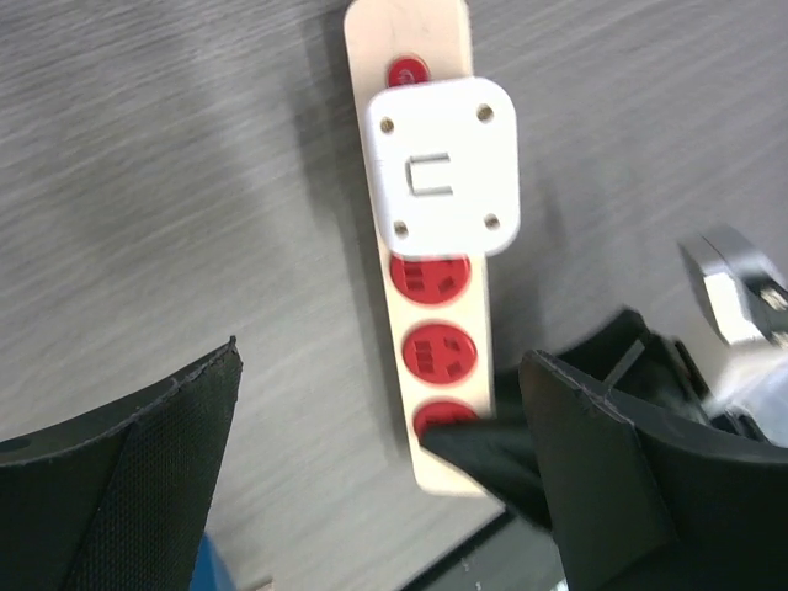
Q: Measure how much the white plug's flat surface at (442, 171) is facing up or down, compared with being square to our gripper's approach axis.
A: Up by 25 degrees
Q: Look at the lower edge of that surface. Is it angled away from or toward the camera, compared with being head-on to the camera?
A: Away
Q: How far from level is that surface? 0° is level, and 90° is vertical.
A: 37 degrees
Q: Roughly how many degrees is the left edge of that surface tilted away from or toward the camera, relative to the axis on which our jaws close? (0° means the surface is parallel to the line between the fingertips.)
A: Away by 11 degrees
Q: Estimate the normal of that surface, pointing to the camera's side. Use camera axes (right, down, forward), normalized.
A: [-0.19, 0.41, -0.89]
